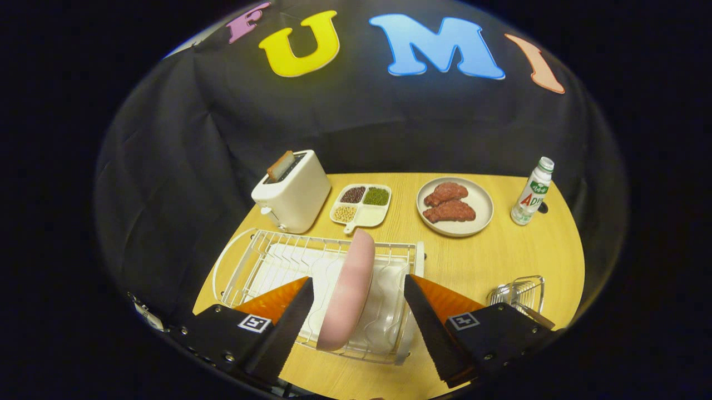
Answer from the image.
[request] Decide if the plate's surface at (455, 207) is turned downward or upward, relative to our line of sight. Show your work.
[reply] Normal (right, down, forward): (-0.18, -0.71, -0.68)
Result: upward
